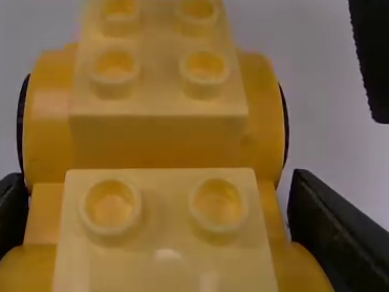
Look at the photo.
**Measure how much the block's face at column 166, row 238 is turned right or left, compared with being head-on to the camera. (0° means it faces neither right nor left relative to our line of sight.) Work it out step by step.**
Normal (right, down, forward): [0.07, -0.51, -0.86]
Result: 1° right

